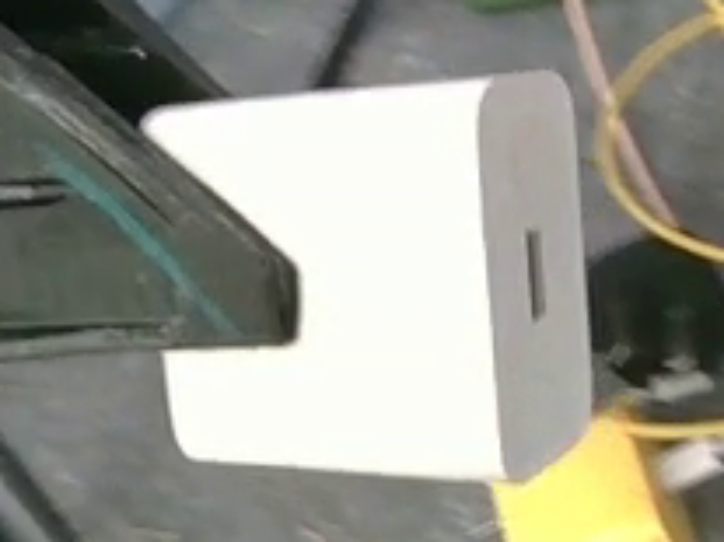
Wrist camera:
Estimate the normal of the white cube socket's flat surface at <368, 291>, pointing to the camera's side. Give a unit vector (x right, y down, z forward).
(-0.52, 0.16, -0.84)
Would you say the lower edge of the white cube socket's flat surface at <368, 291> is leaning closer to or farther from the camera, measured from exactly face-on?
farther from the camera
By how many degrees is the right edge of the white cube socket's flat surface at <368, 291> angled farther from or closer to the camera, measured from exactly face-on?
31 deg closer to the camera
